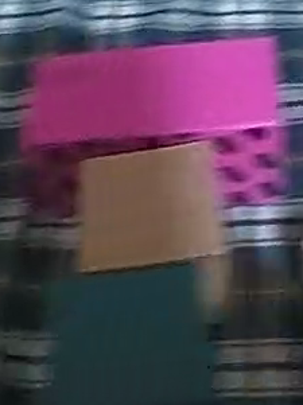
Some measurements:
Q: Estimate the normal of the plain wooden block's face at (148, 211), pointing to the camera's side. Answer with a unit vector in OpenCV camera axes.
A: x=-0.13, y=-0.59, z=-0.80
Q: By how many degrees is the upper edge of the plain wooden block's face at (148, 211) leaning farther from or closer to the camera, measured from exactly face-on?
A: 36° farther from the camera
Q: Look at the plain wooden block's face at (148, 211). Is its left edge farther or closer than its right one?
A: Farther
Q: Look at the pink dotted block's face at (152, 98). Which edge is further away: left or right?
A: The left edge
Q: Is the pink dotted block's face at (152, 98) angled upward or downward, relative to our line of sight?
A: Upward
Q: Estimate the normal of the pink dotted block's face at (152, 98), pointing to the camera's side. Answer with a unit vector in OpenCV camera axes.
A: x=-0.13, y=-0.56, z=-0.81
